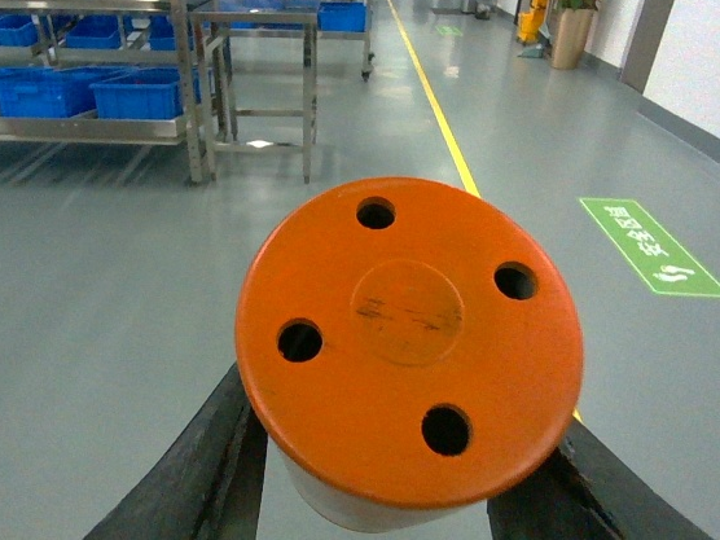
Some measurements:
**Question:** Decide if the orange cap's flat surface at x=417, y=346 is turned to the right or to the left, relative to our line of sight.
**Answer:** Right

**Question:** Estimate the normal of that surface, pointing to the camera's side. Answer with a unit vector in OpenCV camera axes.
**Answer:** x=0.09, y=-0.15, z=-0.98

